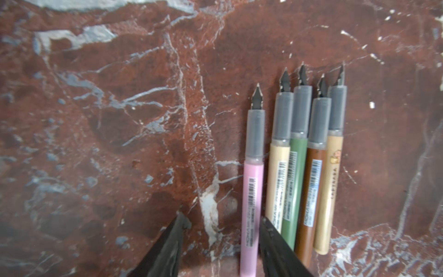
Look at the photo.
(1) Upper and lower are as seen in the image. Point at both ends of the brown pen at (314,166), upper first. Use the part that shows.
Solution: (326,74) and (301,264)
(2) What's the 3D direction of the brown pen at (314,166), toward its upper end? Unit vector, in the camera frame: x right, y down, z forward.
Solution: [0.10, -0.99, -0.07]
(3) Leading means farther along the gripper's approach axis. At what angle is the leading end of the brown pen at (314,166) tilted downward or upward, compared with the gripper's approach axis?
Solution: up by 68 degrees
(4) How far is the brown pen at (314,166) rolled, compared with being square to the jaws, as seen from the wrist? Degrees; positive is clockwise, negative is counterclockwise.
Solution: 6
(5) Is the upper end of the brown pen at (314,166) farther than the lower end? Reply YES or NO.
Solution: NO
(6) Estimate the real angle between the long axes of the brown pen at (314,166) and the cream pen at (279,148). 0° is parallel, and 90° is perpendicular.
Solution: 1 degree
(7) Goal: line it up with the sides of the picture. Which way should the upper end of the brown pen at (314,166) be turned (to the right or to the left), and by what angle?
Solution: turn it left by 8 degrees
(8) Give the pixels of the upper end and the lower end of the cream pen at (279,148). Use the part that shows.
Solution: (287,69) and (271,230)
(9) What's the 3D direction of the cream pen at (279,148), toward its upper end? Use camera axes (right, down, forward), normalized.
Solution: [0.08, -1.00, -0.06]
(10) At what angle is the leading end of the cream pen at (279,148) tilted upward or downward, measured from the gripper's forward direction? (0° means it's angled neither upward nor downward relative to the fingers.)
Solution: up by 67 degrees
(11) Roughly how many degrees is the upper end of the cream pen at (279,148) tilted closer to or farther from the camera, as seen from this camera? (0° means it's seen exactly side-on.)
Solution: closer by 6 degrees
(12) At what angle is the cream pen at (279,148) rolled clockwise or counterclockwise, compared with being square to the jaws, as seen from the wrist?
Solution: CW by 5 degrees
